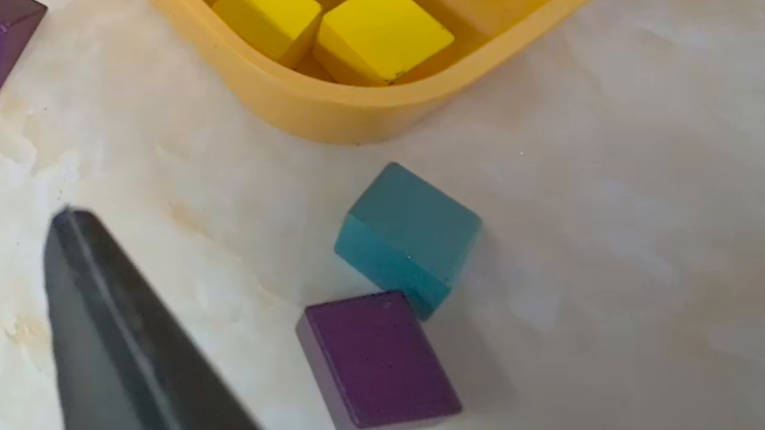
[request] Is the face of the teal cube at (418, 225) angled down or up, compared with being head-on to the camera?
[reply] up
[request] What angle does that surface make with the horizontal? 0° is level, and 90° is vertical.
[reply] 42°
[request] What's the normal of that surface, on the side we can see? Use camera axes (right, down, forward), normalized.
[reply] [0.49, -0.76, -0.43]
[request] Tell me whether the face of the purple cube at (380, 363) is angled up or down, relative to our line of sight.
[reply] up
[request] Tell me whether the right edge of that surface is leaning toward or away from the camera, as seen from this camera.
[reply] away
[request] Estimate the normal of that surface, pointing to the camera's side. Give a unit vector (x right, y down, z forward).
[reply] [0.21, -0.29, -0.93]
